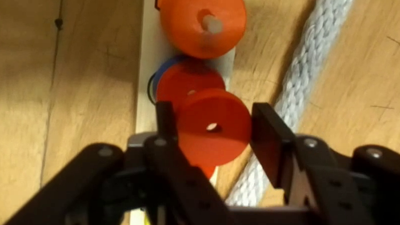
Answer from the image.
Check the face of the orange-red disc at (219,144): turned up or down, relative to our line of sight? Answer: Down.
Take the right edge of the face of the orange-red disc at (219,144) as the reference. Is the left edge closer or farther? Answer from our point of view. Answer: Closer.
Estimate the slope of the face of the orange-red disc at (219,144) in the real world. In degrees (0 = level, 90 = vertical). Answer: 5 degrees.
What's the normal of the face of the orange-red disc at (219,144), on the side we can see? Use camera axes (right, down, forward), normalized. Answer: [0.23, 0.34, -0.91]
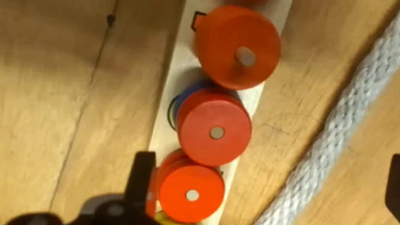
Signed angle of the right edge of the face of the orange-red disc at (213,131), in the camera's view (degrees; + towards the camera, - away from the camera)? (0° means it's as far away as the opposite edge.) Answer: -11
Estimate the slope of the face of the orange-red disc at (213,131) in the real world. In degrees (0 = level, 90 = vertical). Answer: 1 degree.
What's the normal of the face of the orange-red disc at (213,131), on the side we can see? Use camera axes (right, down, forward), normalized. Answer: [0.14, 0.36, -0.92]
